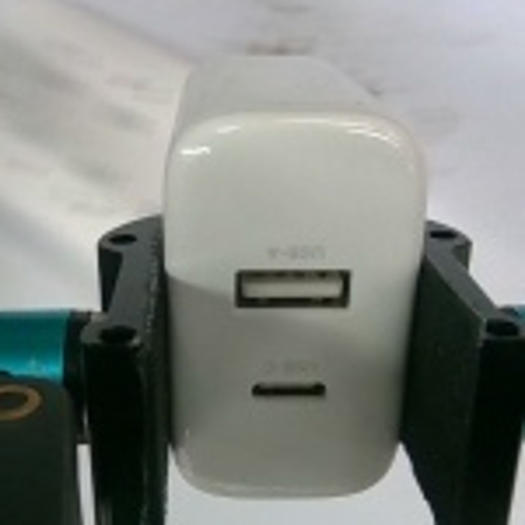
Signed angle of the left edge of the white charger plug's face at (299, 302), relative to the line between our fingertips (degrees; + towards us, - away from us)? -1
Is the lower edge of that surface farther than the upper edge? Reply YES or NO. YES
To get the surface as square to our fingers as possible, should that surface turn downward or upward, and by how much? Turn it 1° up
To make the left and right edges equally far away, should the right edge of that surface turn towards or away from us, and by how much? Turn it 6° towards us
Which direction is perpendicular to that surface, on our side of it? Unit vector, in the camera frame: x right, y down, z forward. (0.06, 0.30, -0.95)
